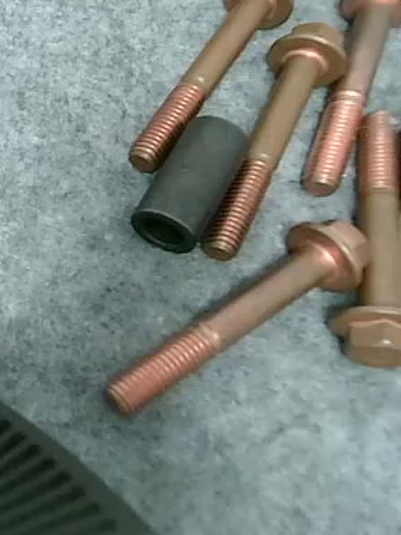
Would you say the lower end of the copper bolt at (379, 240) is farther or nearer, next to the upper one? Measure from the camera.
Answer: Nearer.
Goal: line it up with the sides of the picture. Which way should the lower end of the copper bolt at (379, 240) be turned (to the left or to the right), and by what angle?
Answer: Turn it 1 deg right.
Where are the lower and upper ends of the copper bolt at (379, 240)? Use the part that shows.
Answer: (376, 367) and (382, 111)
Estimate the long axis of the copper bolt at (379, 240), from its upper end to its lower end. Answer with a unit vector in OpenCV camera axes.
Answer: (-0.13, 0.86, -0.50)
